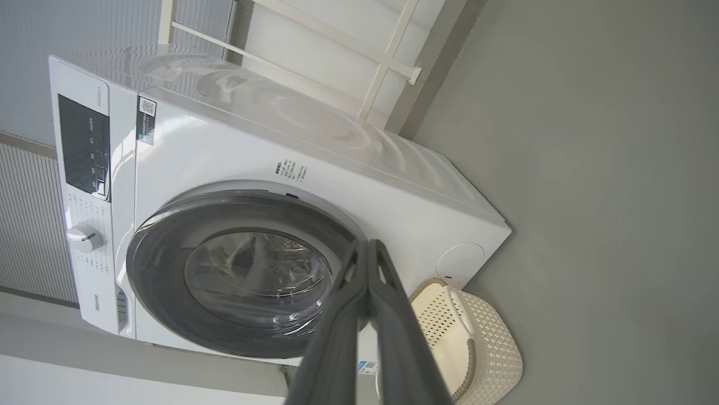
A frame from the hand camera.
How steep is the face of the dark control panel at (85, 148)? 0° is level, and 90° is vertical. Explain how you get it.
Normal (right, down, forward): (-0.06, 0.47, -0.88)
Up: (-0.92, -0.30, -0.25)
Result: 82 deg
